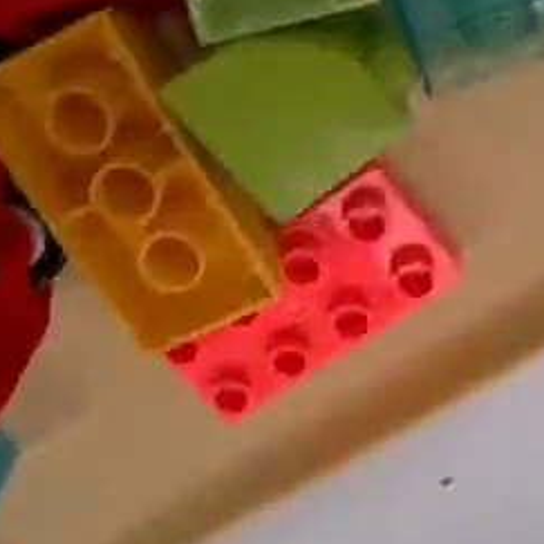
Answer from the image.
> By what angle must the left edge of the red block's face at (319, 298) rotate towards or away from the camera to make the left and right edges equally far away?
Turn it towards the camera by 1°.
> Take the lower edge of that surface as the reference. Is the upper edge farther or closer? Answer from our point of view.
Closer.
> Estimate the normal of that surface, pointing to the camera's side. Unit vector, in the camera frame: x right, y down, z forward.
[-0.06, 0.48, -0.87]
